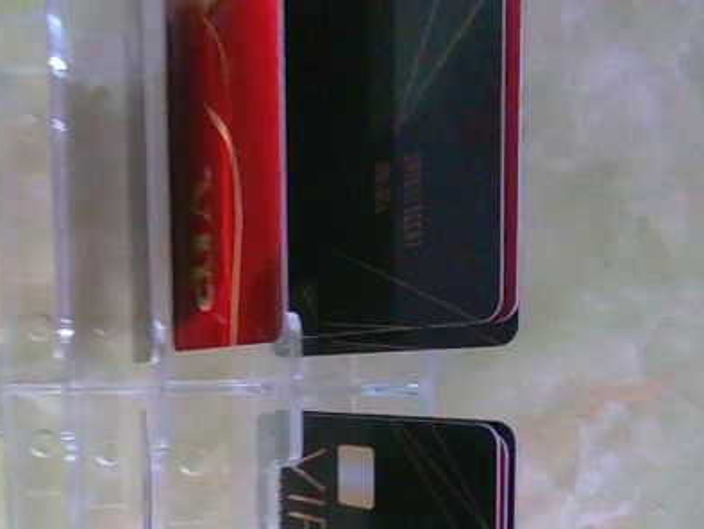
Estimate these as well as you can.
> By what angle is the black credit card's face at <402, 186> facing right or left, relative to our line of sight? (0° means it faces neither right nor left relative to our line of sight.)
left by 41 degrees
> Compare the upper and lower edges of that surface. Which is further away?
the upper edge
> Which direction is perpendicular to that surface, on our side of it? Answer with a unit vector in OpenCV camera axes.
x=-0.69, y=-0.07, z=-0.72
